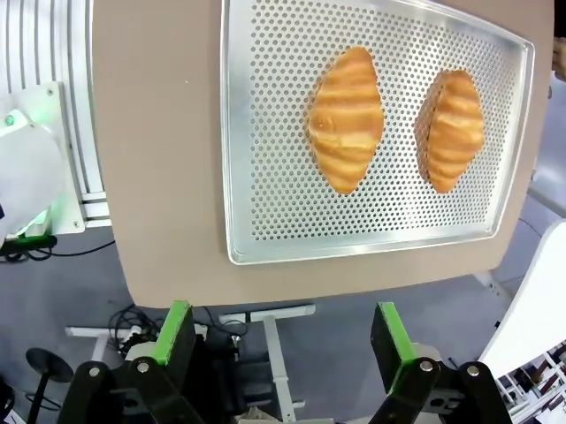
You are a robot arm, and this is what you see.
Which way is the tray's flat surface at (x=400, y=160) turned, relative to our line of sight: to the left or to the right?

to the right

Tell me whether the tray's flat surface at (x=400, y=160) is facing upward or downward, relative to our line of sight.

downward

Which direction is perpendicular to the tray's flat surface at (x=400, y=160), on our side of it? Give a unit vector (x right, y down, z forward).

(0.18, 0.44, -0.88)

